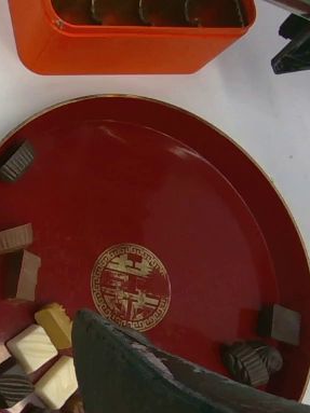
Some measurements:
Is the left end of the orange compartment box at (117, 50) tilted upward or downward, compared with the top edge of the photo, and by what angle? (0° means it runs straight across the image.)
Up by 1 degree
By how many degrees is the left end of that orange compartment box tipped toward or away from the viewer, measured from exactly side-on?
Toward by 32 degrees
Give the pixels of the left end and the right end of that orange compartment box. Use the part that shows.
(5, 48) and (245, 52)
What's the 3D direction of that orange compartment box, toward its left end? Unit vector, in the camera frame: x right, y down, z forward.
[-0.81, 0.04, -0.59]
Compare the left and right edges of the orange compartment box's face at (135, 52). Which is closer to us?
Left
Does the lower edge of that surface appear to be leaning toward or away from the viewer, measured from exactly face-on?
Away
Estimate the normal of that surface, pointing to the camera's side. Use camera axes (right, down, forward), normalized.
[0.23, 0.95, -0.21]
